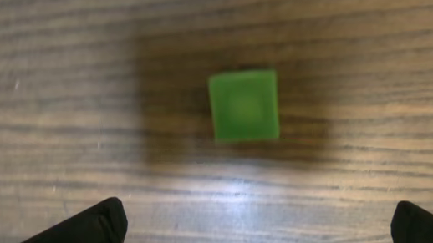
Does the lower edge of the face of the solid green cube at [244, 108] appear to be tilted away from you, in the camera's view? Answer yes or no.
Yes
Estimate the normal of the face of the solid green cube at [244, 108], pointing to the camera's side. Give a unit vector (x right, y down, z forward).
[-0.17, 0.23, -0.96]
